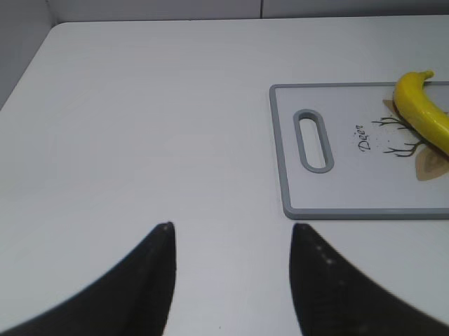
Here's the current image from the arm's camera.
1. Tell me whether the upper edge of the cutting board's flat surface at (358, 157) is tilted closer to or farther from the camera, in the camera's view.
Farther.
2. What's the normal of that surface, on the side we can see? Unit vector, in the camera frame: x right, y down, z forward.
(-0.03, -0.61, -0.79)
